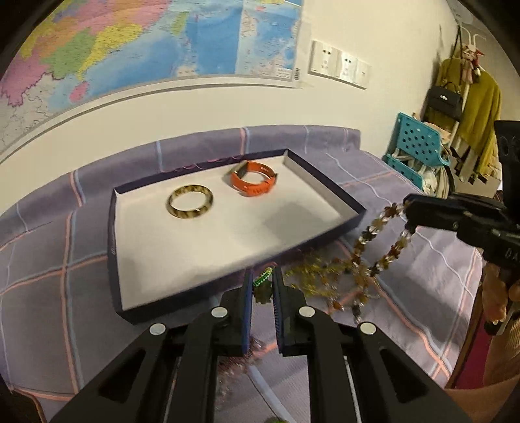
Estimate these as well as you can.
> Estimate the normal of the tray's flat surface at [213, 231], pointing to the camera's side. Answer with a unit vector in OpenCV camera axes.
x=0.12, y=-0.73, z=-0.68
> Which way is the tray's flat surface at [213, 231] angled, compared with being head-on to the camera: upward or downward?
Up
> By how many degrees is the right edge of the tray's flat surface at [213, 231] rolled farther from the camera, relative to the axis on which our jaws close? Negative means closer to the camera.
6
